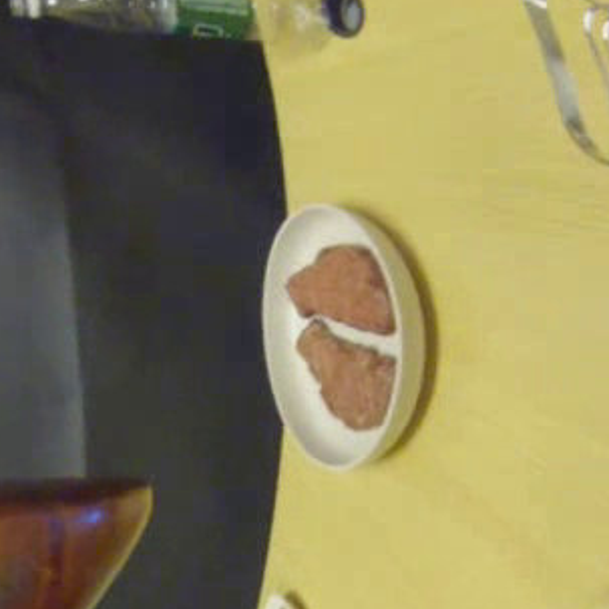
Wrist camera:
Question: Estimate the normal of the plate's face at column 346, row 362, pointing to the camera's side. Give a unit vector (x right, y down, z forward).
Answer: x=-0.87, y=0.00, z=-0.49

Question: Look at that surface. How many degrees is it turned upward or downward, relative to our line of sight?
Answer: 2° downward

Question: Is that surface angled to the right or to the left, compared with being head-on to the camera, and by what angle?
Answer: 57° to the left

